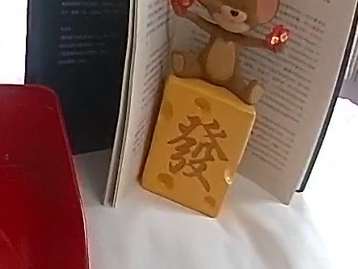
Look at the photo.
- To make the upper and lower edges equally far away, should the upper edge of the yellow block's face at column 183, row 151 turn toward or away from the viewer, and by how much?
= Turn it away from the viewer by 23°
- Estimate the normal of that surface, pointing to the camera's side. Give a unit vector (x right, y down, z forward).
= (-0.11, 0.36, -0.93)
